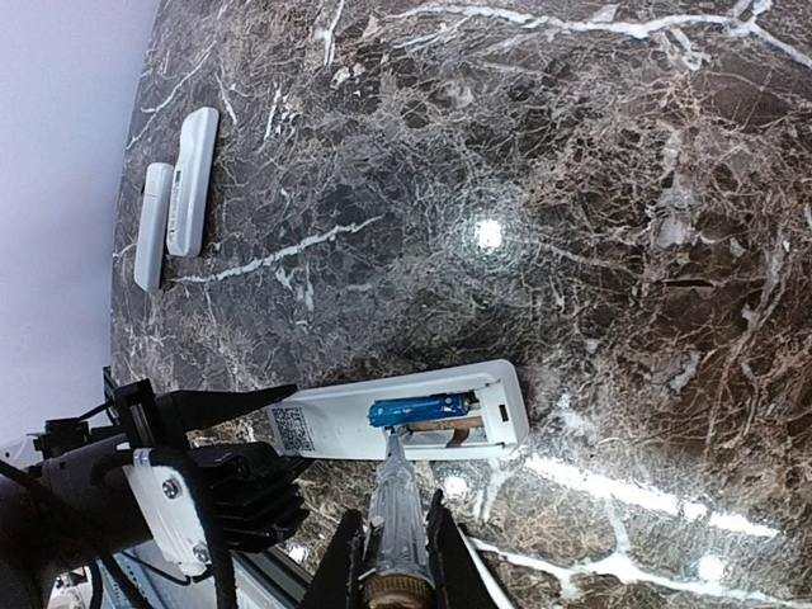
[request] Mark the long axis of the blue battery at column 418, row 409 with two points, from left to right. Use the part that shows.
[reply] column 368, row 415 and column 469, row 403
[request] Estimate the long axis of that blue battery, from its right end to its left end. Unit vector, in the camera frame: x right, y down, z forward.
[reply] [-0.87, 0.21, 0.44]
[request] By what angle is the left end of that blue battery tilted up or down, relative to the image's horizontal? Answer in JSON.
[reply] {"direction": "down", "degrees": 6}
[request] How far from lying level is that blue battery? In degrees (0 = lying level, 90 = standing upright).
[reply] 11°
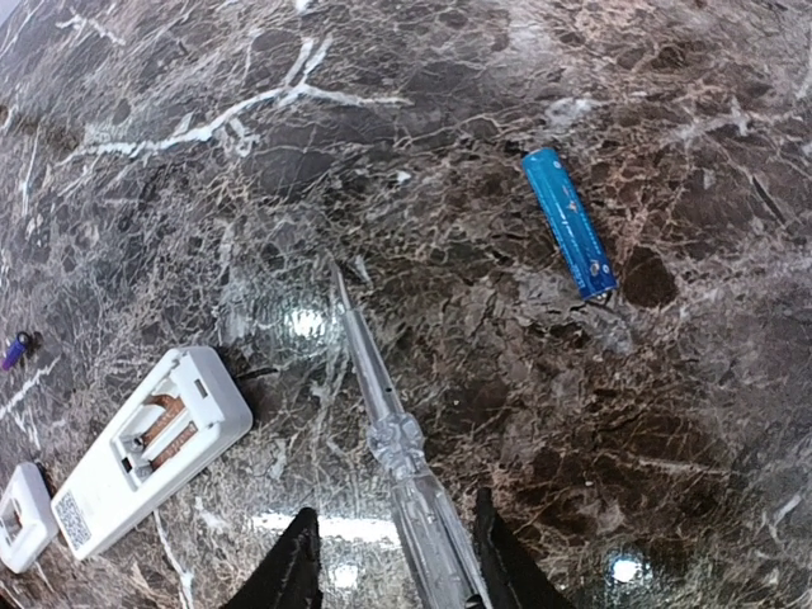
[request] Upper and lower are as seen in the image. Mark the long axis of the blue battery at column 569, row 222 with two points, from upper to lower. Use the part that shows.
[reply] column 534, row 151 and column 601, row 294
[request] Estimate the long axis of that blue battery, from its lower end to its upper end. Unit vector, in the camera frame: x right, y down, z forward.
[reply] [-0.35, -0.92, 0.17]
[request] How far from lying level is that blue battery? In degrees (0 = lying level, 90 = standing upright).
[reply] 0°
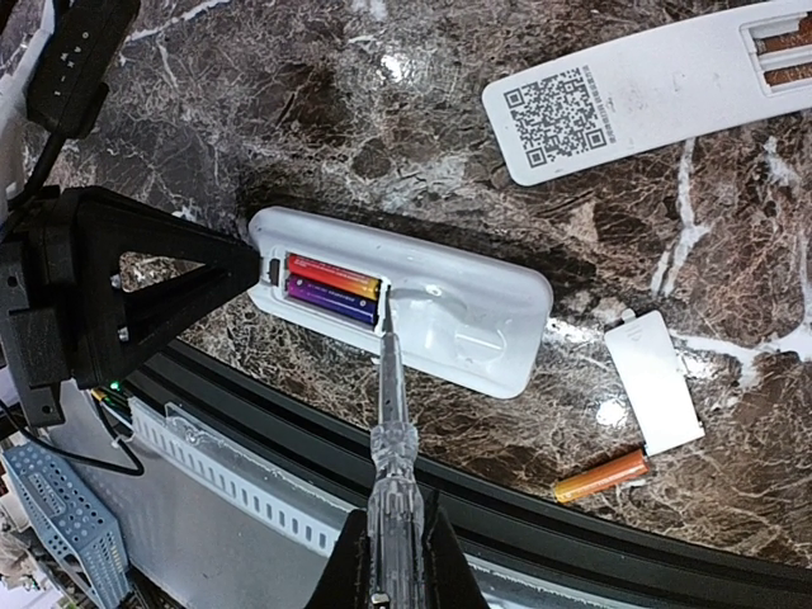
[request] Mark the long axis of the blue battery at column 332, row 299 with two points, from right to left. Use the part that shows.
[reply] column 378, row 315 and column 286, row 283
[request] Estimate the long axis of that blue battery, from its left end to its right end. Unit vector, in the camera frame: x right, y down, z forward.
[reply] [0.90, 0.30, -0.31]
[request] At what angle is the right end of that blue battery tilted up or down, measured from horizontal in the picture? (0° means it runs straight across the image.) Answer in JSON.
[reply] {"direction": "down", "degrees": 19}
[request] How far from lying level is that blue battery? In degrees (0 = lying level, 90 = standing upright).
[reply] 2°
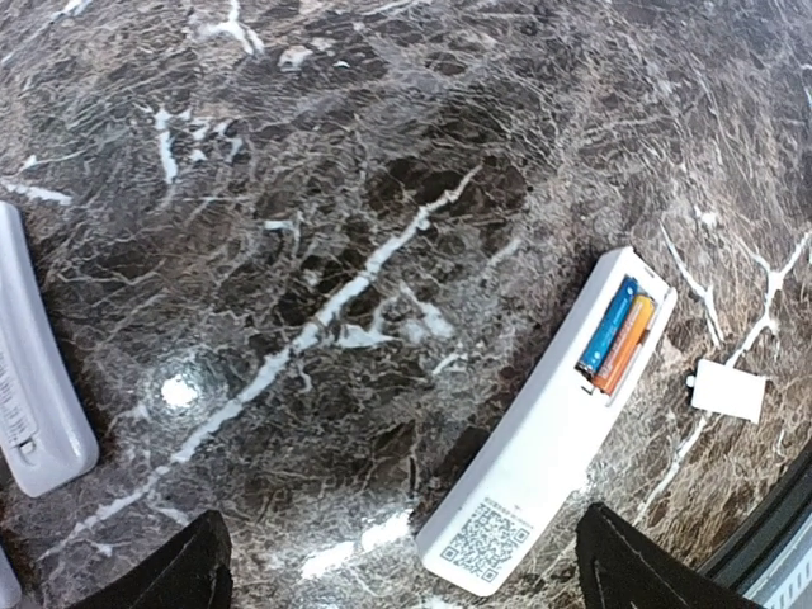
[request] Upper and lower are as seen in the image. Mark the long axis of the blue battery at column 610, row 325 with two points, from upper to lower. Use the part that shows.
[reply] column 633, row 279 and column 585, row 371
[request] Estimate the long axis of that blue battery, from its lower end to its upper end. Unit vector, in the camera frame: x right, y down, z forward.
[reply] [0.57, -0.81, 0.15]
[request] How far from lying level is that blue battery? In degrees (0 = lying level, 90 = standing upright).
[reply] 0°
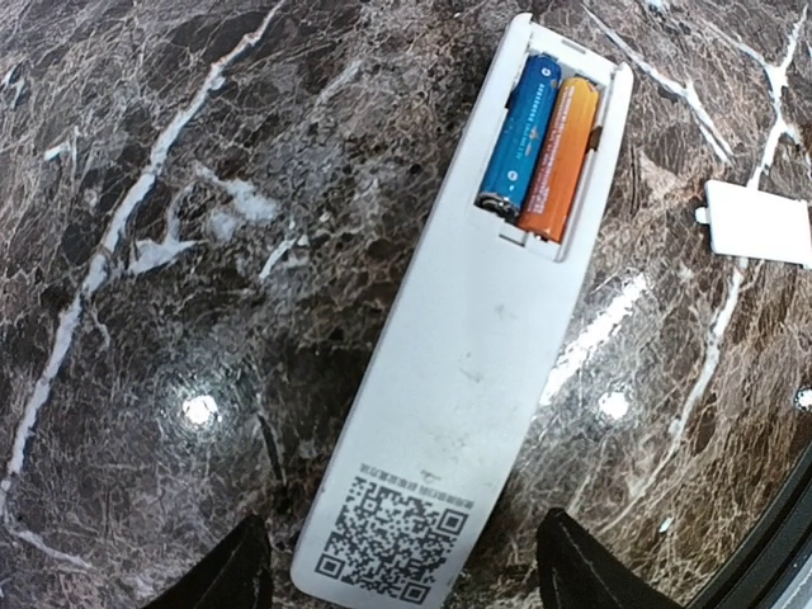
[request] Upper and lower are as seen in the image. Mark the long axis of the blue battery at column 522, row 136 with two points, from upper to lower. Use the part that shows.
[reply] column 548, row 56 and column 495, row 215
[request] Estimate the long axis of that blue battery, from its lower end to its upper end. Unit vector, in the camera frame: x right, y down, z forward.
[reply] [0.37, -0.93, 0.08]
